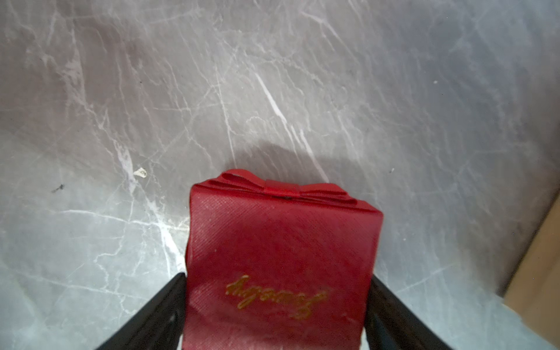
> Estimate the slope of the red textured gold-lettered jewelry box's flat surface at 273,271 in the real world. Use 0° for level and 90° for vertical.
1°
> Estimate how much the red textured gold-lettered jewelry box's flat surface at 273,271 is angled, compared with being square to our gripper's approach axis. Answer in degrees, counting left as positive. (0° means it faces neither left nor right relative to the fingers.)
2
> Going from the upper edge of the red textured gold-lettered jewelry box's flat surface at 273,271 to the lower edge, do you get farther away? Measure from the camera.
Yes
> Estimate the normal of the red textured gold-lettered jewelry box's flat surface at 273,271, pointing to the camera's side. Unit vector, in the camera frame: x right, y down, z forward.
x=-0.01, y=0.09, z=-1.00
